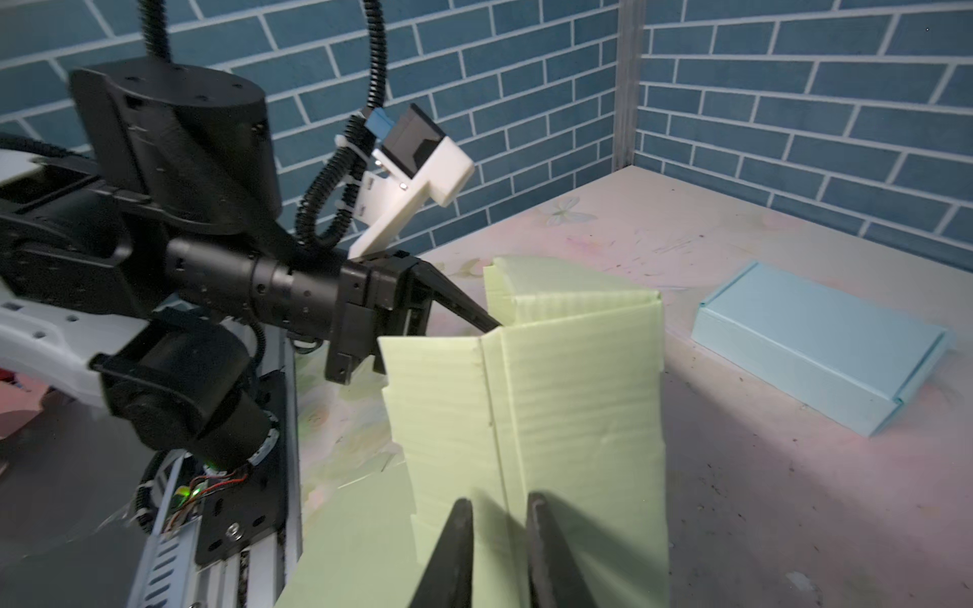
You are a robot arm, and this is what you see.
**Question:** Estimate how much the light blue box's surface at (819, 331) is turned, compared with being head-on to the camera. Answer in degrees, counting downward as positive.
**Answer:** -50

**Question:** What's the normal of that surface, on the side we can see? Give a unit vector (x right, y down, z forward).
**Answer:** [-0.19, -0.77, -0.61]

